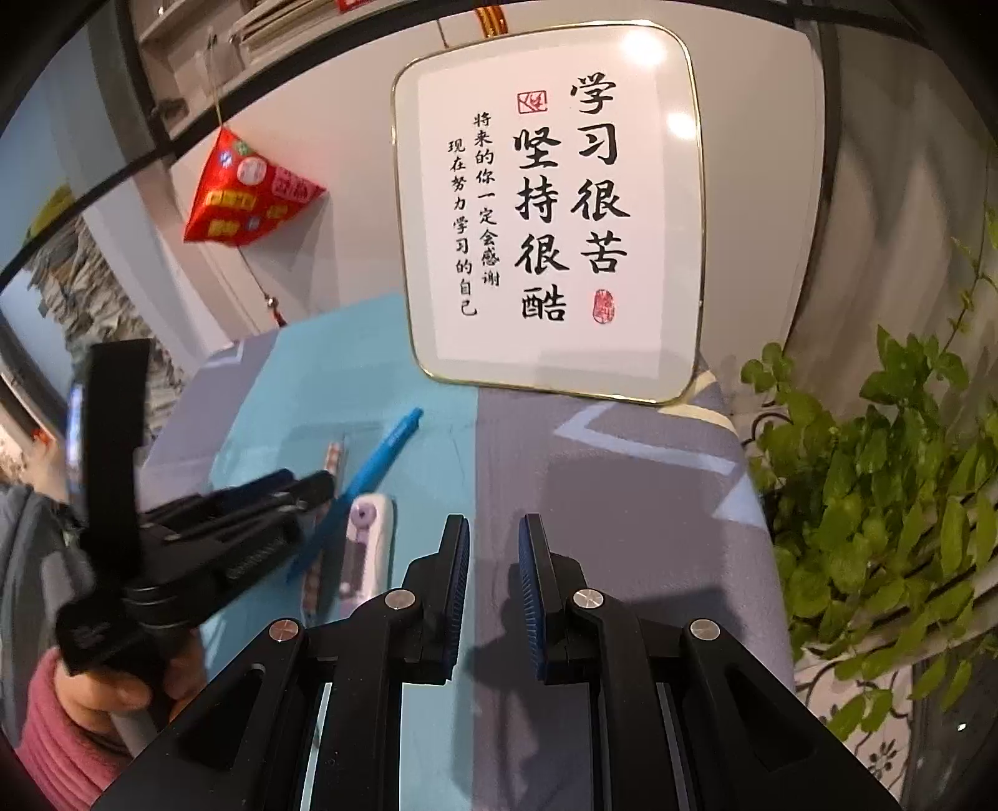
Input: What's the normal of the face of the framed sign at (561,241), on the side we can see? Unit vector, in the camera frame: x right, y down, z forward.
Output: [-0.38, 0.40, -0.83]
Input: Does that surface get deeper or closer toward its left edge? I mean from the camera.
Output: Deeper.
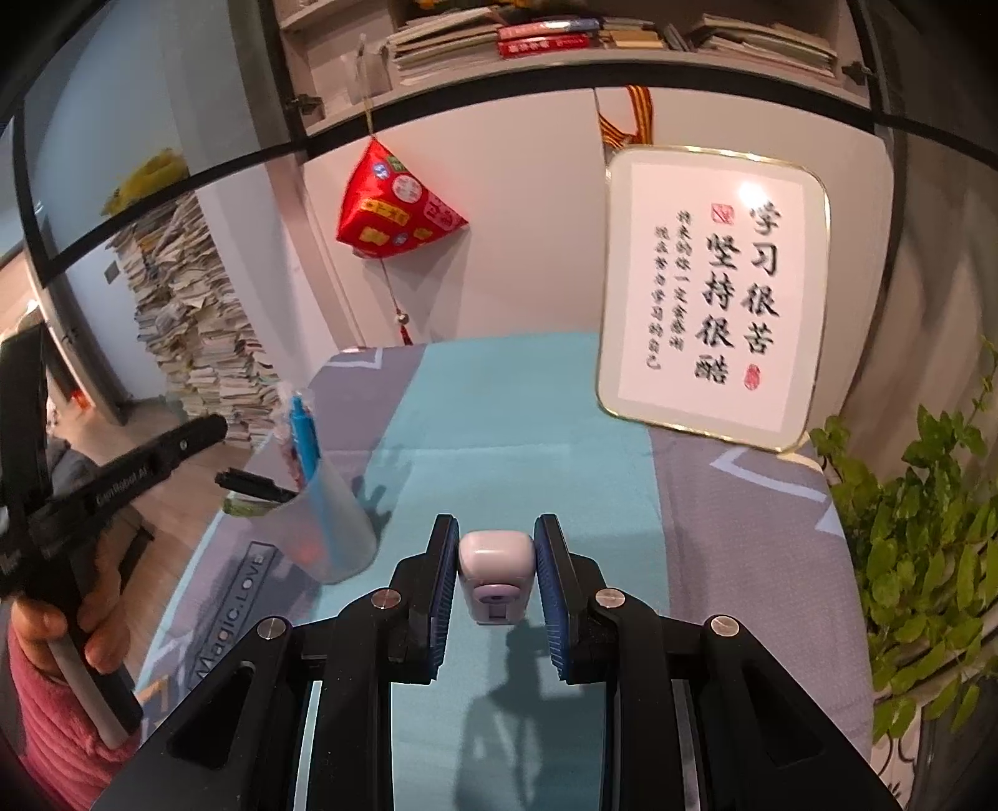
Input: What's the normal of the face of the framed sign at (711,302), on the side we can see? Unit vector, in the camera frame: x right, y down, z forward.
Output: [-0.51, 0.24, -0.83]
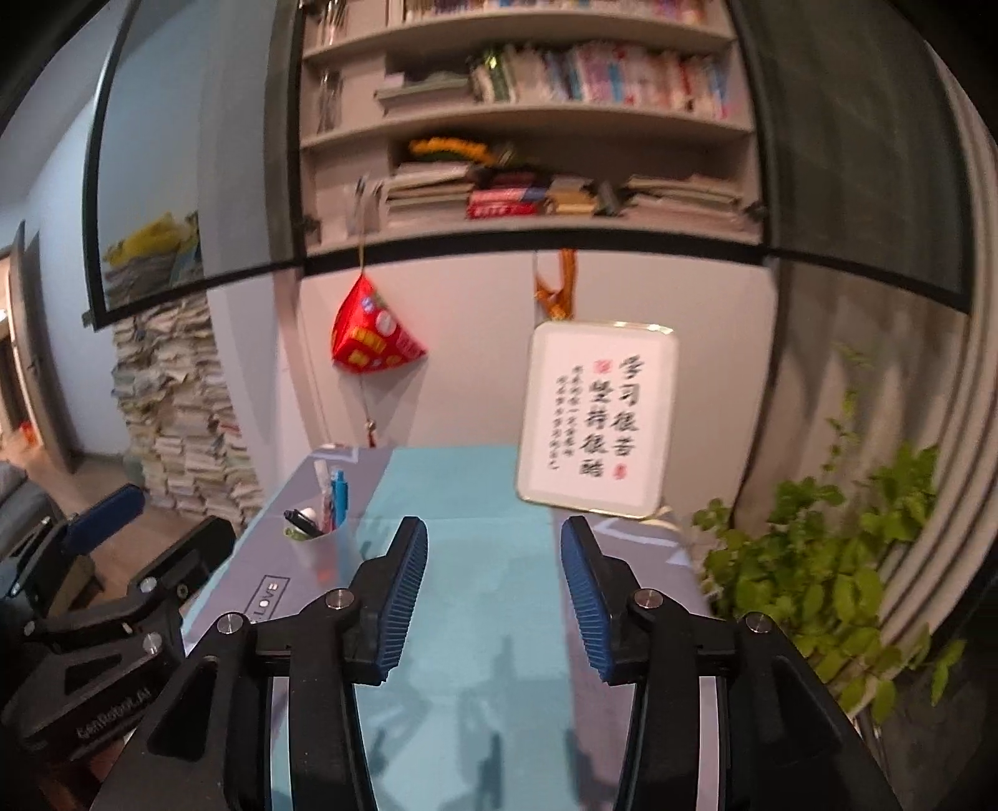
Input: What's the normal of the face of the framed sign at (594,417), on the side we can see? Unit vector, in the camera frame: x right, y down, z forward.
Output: [-0.35, -0.03, -0.94]
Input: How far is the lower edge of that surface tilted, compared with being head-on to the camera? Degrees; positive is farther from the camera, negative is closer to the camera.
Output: 0
